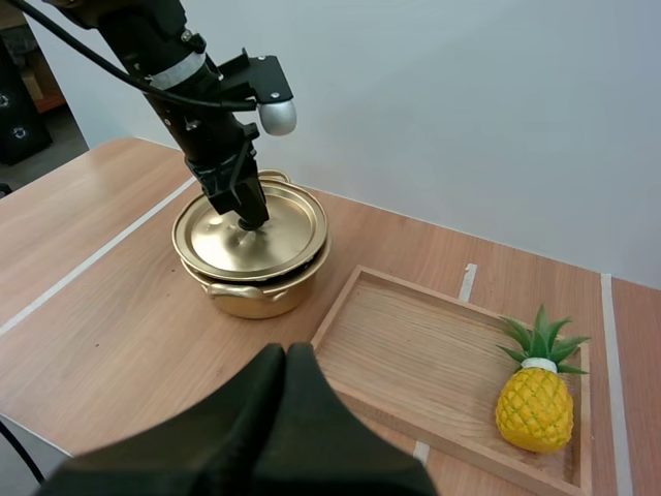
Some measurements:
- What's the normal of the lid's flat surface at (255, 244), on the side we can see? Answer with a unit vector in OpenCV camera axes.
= [0.03, -0.75, -0.66]
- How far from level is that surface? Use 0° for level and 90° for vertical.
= 2 degrees.
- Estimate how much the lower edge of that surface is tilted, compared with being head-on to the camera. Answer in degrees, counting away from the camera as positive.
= -50
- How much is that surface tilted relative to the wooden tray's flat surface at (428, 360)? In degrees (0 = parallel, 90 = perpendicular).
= 2 degrees.
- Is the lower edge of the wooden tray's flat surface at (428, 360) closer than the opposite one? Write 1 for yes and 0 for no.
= 1
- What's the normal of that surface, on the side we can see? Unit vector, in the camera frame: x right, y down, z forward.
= [0.03, -0.73, -0.68]
